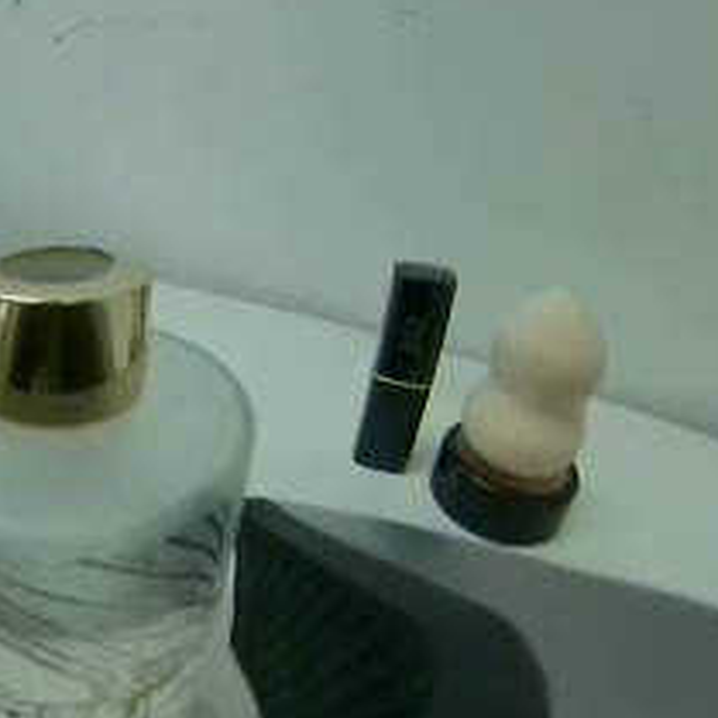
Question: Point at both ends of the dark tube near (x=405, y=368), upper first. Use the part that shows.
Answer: (x=428, y=265) and (x=376, y=471)

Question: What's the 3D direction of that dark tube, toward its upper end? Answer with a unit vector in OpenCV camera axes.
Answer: x=0.20, y=-0.89, z=-0.40

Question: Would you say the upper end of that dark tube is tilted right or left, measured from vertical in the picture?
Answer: Right

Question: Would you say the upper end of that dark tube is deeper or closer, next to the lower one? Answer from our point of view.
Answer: Closer

